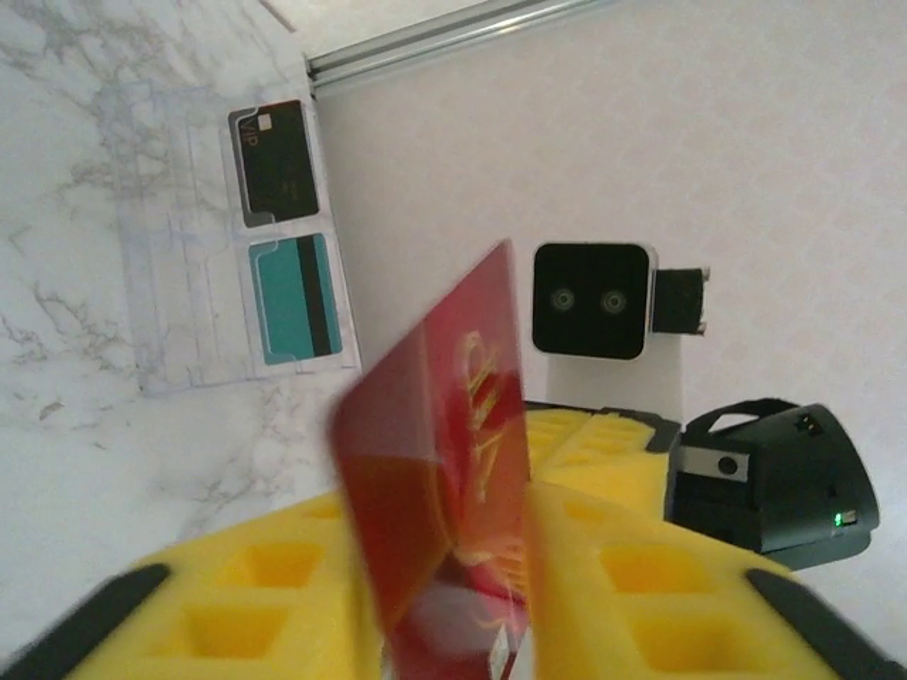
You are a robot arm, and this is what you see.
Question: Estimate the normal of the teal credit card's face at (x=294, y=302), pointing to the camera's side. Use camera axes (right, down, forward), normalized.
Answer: x=-0.10, y=-0.05, z=-0.99

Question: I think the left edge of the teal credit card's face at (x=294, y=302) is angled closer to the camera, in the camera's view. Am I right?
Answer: No.

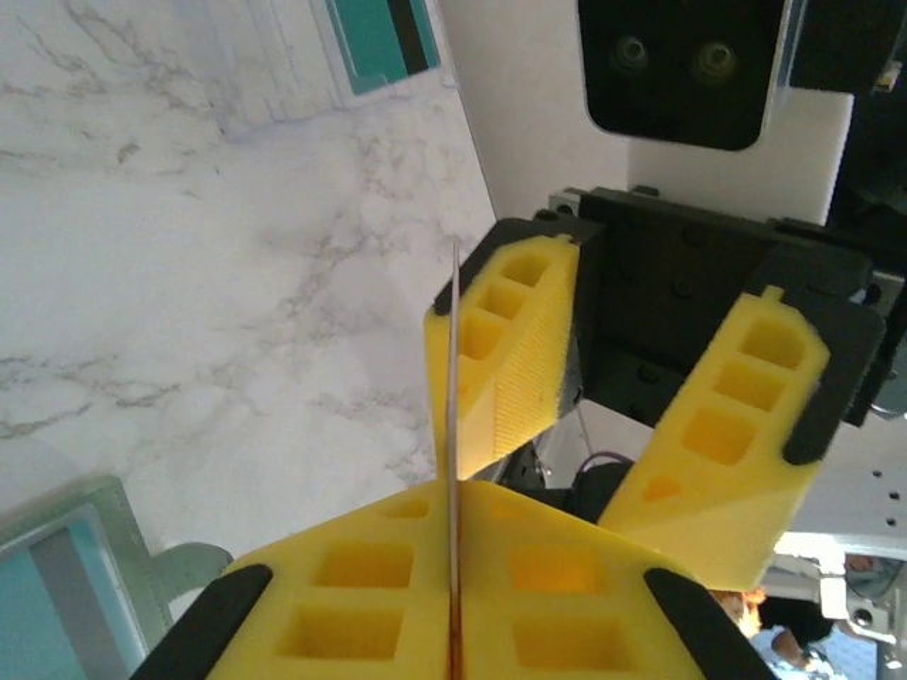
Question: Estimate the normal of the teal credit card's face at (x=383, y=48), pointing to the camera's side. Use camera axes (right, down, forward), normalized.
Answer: x=-0.22, y=0.32, z=-0.92

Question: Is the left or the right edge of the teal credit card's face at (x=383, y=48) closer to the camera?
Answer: Right.

